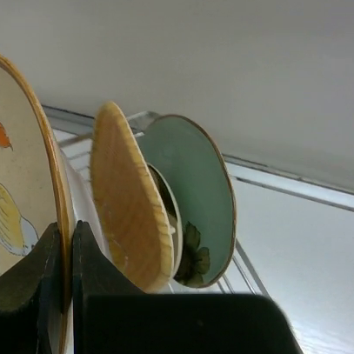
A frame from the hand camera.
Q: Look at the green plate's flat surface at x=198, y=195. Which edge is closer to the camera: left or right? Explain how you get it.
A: Normal (right, down, forward): [-0.82, 0.14, -0.55]
Result: right
